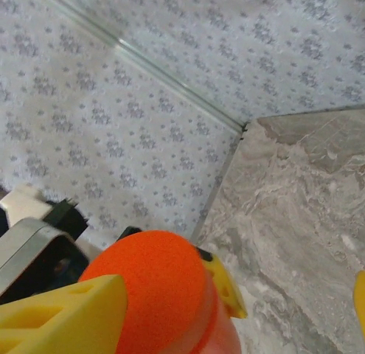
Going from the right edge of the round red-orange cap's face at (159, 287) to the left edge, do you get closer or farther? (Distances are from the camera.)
Farther

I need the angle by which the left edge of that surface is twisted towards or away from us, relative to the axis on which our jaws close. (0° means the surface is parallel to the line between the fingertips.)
Away from us by 4 degrees

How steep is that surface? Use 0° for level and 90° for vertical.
42 degrees

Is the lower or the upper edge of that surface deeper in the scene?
The upper edge

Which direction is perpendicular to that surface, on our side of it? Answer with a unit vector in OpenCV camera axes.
x=-0.23, y=-0.66, z=-0.72

